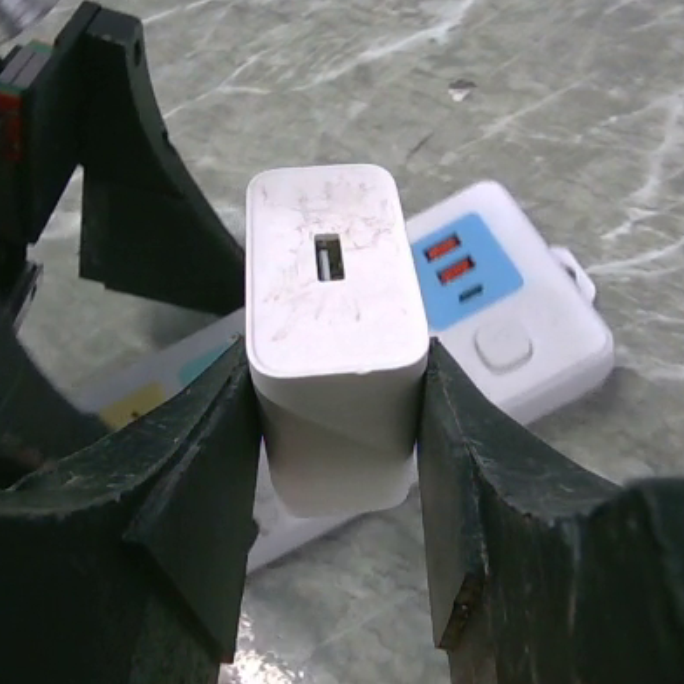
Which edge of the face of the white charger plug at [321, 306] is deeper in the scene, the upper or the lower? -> Upper
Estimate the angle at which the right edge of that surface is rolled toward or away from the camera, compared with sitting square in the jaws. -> 1° away
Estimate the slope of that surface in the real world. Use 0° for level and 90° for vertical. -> 20°
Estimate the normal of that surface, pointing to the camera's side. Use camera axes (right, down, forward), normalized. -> [-0.01, -0.59, -0.81]
